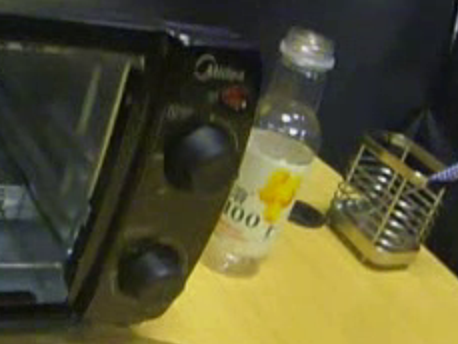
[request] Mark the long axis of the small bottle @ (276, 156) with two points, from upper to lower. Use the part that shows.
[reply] (309, 31) and (229, 277)
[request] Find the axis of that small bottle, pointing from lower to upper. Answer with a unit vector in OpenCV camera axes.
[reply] x=0.30, y=-0.93, z=-0.21
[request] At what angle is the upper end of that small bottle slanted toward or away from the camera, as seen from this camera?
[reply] toward by 10°
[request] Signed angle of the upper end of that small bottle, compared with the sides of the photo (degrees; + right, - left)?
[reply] 18
